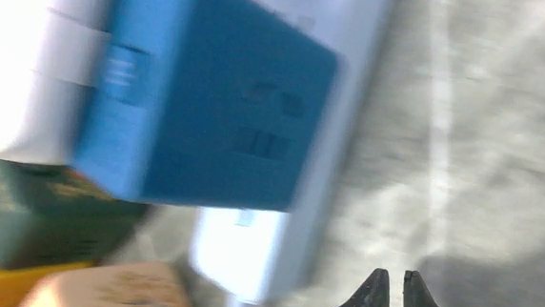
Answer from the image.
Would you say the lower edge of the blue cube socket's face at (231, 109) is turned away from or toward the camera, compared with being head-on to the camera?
Away
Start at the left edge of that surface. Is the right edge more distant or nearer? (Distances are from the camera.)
More distant
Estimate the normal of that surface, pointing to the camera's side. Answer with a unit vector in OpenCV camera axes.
(0.64, 0.32, -0.70)
